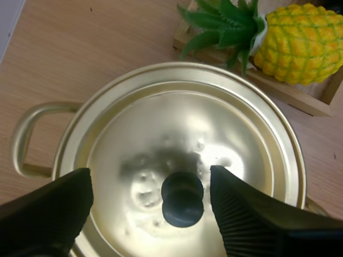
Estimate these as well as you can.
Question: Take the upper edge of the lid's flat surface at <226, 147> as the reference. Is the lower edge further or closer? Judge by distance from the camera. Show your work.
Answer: Normal (right, down, forward): [0.03, 0.09, -1.00]
Result: Further.

